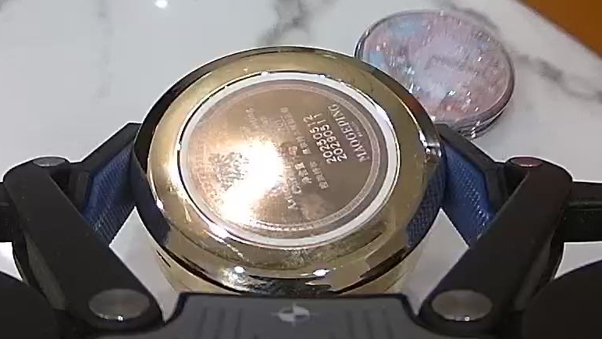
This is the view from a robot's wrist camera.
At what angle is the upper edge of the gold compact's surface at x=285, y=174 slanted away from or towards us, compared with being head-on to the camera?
away by 30°
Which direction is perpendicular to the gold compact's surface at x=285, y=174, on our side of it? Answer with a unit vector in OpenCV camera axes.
x=0.01, y=-0.51, z=-0.86
